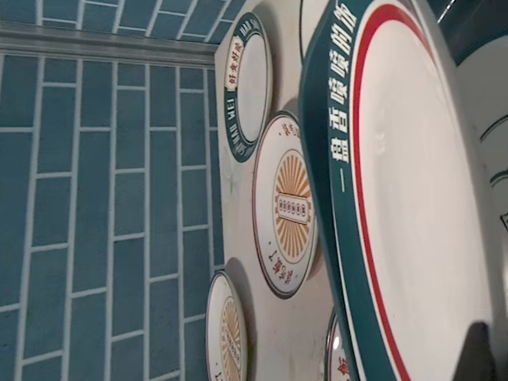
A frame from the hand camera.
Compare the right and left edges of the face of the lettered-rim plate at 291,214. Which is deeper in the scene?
left
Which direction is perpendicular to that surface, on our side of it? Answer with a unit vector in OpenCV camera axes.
(-0.95, 0.03, -0.30)
